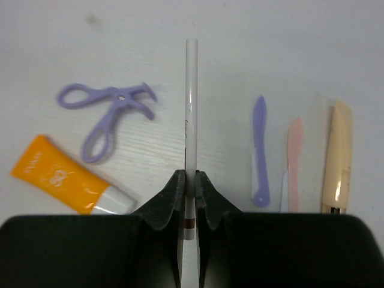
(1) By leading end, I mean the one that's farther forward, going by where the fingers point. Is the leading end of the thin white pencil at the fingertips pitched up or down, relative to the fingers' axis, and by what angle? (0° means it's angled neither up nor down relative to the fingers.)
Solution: Up by 32 degrees.
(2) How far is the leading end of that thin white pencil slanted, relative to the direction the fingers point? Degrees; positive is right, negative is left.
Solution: 1
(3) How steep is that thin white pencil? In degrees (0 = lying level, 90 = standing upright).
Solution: 1 degree.
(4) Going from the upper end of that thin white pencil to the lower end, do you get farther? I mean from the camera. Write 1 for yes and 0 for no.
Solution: 0
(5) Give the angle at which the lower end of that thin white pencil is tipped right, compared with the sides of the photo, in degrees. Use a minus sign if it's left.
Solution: -1
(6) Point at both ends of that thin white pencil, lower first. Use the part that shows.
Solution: (189, 239) and (192, 39)
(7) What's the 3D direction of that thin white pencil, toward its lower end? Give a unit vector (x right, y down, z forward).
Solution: (-0.01, 0.99, -0.15)
